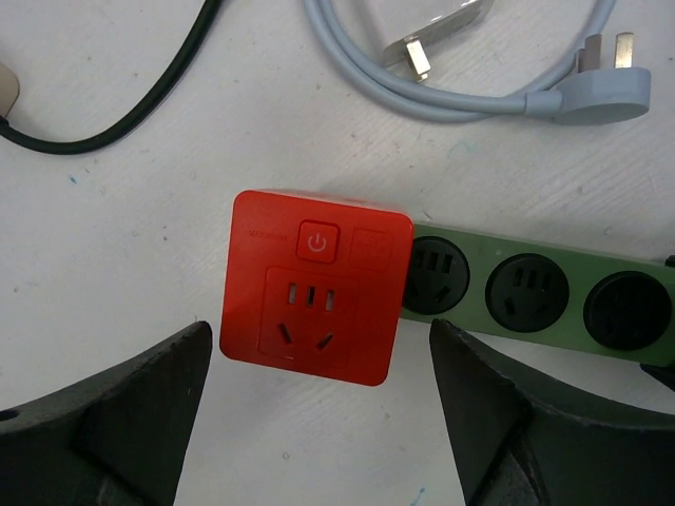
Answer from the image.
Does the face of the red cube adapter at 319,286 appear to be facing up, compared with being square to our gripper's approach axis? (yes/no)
Yes
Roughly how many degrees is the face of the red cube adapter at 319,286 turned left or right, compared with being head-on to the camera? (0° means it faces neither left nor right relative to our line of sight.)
Left by 9 deg
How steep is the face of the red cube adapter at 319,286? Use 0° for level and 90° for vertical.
1 deg
